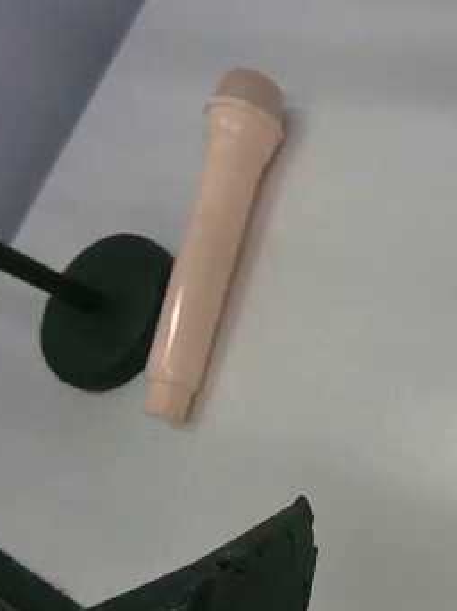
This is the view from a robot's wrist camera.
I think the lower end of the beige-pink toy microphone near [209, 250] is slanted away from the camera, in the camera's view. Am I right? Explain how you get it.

Ends: lower [164, 419]; upper [257, 72]
Axis, upper to lower (right, down, forward): x=-0.25, y=0.94, z=-0.23
Result: Nope

